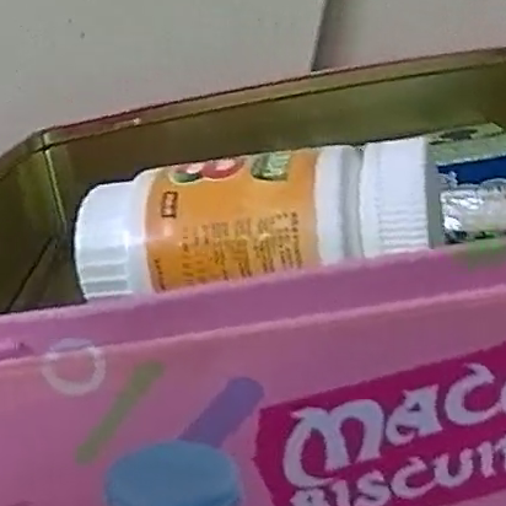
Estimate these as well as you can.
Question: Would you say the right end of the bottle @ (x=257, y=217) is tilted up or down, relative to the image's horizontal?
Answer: up

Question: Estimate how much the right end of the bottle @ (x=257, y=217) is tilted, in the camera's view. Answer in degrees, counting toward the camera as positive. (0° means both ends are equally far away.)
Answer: 16

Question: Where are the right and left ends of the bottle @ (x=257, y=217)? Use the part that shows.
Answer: (x=440, y=186) and (x=72, y=250)

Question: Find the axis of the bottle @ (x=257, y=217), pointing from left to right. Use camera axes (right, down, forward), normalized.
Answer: [0.95, -0.16, -0.27]

